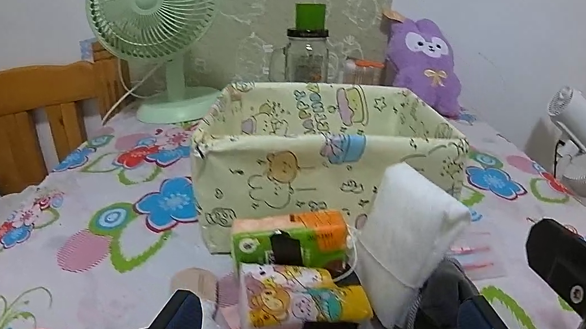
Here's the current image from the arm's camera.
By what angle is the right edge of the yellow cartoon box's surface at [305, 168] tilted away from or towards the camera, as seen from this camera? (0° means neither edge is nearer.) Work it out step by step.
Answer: Normal (right, down, forward): (0.05, 0.49, -0.87)
Result: away by 5°
